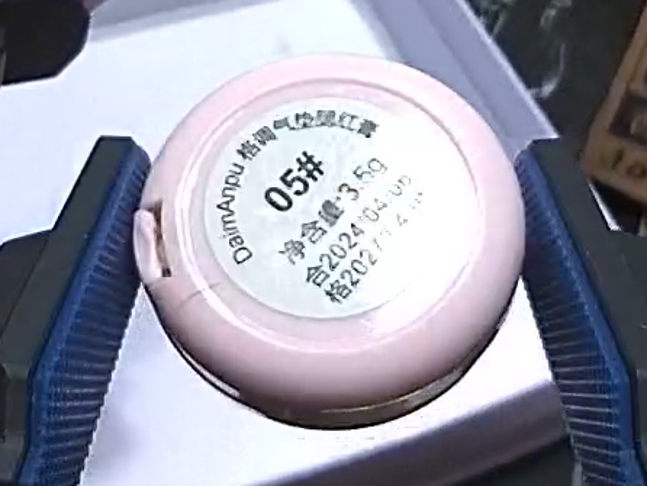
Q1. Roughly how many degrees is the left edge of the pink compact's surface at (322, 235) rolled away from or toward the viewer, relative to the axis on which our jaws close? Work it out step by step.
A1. Normal (right, down, forward): [-0.07, -0.32, -0.95]
Line between the fingertips: [1.00, 0.00, -0.01]
Result: Away by 3°

